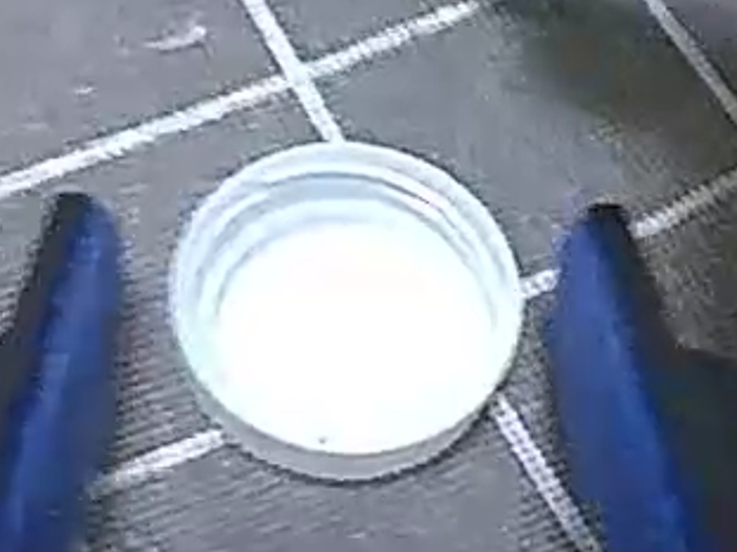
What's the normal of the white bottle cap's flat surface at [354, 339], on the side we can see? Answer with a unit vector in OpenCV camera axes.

x=0.11, y=-0.34, z=-0.93

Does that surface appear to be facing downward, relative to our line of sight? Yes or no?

No

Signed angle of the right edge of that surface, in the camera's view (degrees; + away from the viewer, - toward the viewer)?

6

